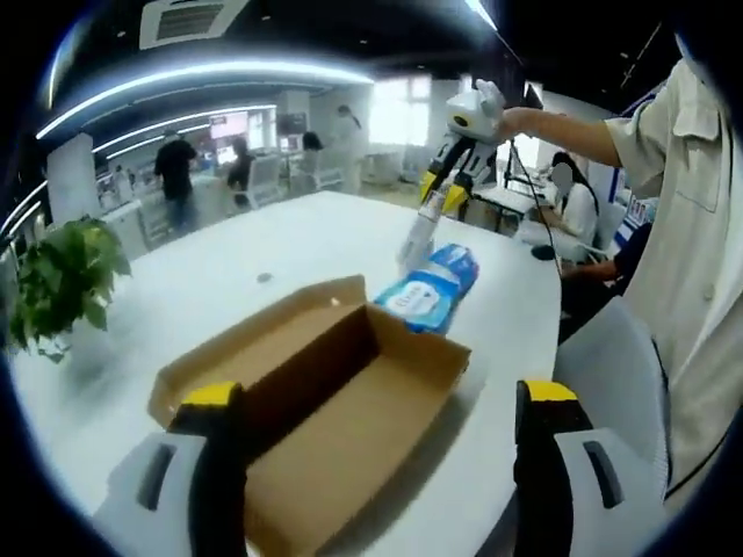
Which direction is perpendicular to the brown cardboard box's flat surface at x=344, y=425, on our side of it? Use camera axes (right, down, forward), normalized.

[0.06, -0.82, -0.57]

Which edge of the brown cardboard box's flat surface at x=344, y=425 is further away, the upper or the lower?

The upper edge.

